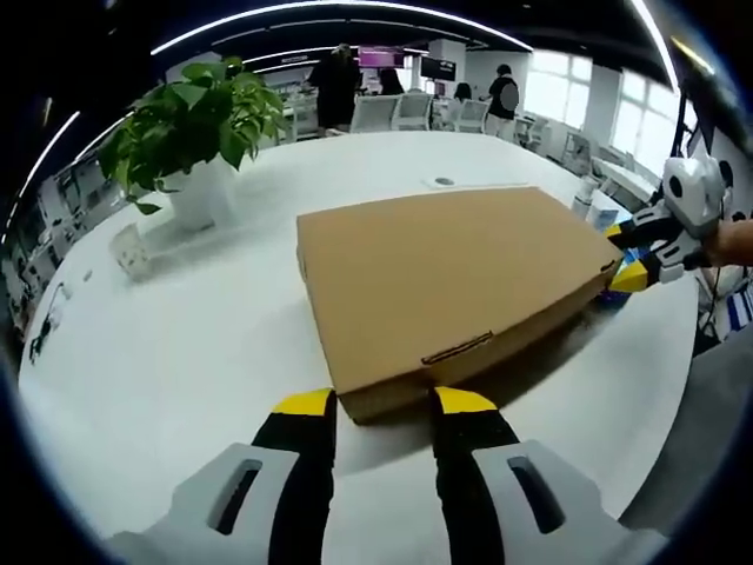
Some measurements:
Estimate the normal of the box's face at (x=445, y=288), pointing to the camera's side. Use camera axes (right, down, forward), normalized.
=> [-0.01, -0.69, -0.72]
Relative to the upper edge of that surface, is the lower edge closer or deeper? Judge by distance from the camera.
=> closer
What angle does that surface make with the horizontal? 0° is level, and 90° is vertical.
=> 2 degrees
